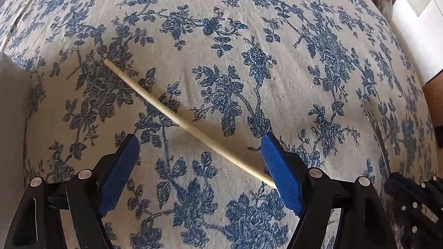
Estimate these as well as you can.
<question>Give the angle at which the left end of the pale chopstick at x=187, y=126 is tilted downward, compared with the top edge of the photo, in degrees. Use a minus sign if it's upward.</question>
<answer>-36</answer>
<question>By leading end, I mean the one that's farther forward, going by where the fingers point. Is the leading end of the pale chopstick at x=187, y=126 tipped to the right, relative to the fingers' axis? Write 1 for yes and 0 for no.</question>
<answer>0</answer>
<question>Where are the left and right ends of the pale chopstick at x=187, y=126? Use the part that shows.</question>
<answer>x=104, y=60 and x=276, y=186</answer>
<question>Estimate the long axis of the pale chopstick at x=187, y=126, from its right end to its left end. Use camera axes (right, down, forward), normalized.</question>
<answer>(-0.82, -0.57, 0.02)</answer>
